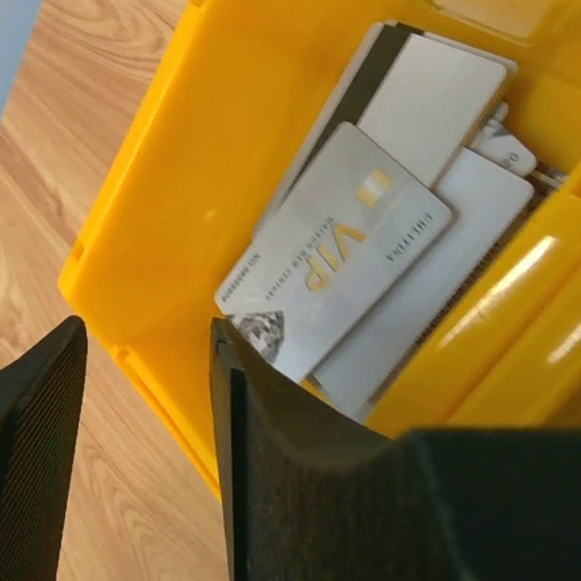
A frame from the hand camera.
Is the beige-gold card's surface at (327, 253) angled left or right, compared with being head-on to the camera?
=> Left
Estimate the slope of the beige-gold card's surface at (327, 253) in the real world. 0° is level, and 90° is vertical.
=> 2 degrees
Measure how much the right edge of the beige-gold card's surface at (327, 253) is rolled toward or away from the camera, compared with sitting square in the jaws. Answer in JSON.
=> {"direction": "toward", "degrees": 48}
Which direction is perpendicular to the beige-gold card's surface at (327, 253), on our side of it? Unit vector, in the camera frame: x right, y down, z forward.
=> [-0.60, -0.06, -0.80]
